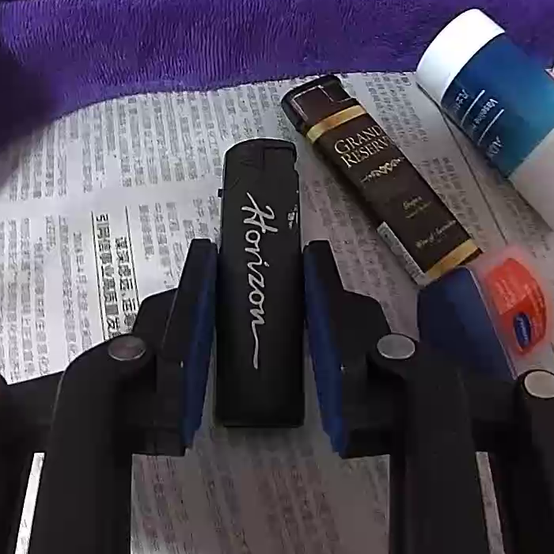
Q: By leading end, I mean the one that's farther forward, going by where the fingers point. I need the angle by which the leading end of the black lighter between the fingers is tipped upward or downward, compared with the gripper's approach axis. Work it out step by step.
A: Ends: upper <261, 138>; lower <263, 429>
Axis, lower to upper (right, down, forward): [-0.02, -0.97, 0.25]
Fingers: [-0.05, -0.54, 0.84]
Result: 43° upward
